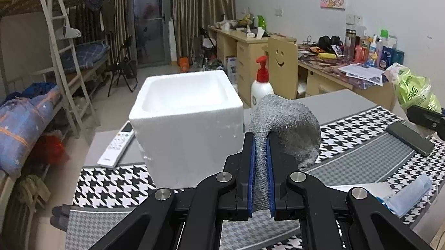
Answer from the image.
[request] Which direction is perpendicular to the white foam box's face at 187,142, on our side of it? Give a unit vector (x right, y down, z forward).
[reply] [0.18, 0.54, -0.82]
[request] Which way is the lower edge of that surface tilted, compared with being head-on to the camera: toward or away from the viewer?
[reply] away from the viewer
